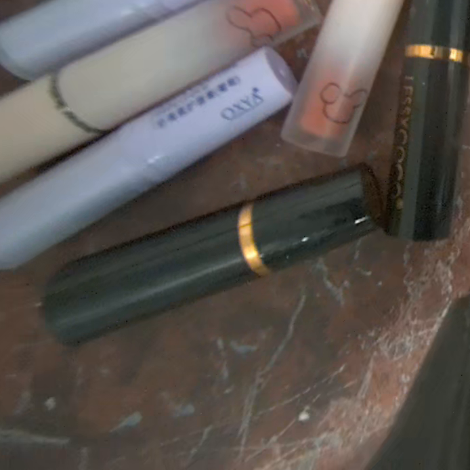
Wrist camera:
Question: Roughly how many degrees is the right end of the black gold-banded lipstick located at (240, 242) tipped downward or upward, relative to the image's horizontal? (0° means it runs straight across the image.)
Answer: 21 degrees upward

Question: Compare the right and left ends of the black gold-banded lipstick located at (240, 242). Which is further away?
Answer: the left end

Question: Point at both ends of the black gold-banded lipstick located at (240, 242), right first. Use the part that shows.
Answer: (378, 189) and (42, 318)

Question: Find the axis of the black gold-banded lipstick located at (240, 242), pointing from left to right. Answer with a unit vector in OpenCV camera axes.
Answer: x=0.85, y=-0.26, z=-0.46

